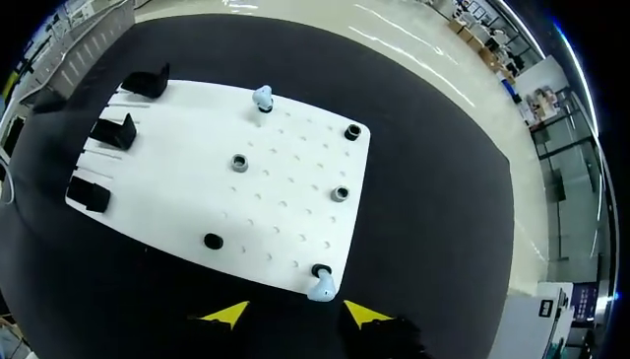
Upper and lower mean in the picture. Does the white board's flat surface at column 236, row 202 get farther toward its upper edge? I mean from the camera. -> Yep.
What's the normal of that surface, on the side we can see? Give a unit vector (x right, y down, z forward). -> [0.26, -0.32, -0.91]
